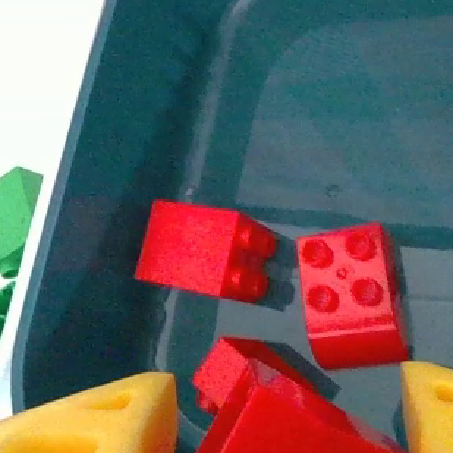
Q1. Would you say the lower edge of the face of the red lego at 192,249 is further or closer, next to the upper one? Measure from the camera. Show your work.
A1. Normal (right, down, forward): (-0.44, -0.21, -0.87)
Result: closer

